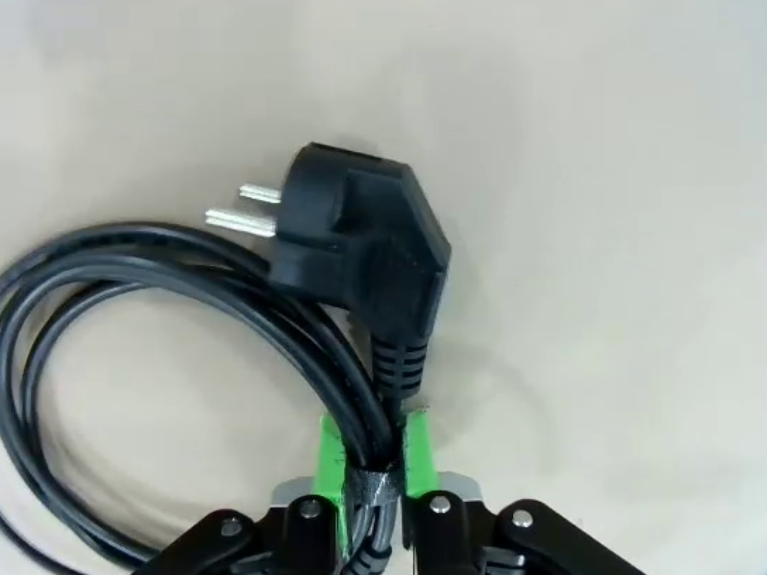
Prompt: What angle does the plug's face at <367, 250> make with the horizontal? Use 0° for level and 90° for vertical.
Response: 7°.

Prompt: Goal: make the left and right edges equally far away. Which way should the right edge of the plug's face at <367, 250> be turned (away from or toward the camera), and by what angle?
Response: Turn it away from the camera by 7°.

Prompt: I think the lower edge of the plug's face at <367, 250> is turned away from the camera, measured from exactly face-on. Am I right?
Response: Yes.

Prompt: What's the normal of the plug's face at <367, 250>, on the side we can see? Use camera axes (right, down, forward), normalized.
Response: [-0.09, 0.35, -0.93]

